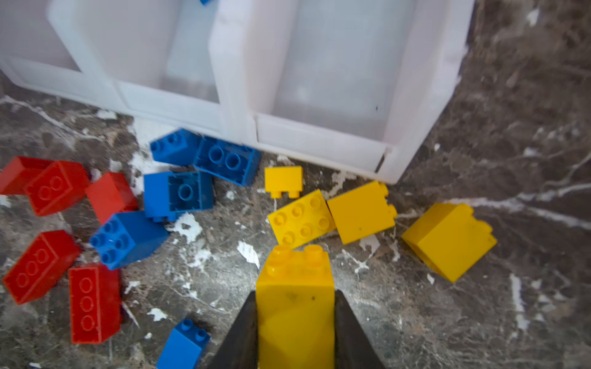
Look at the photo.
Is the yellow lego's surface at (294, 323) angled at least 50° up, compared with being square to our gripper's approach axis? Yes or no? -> no
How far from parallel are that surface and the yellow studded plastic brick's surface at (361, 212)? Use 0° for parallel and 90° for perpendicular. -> 6°
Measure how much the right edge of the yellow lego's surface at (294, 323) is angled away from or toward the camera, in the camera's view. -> toward the camera by 4°
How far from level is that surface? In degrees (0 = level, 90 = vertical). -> 6°
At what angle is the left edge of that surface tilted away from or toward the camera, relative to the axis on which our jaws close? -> away from the camera by 4°
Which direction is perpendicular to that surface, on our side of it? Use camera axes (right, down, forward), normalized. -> [-0.05, -0.01, -1.00]
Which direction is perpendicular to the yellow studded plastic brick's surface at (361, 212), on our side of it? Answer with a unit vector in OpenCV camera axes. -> [-0.15, -0.04, -0.99]
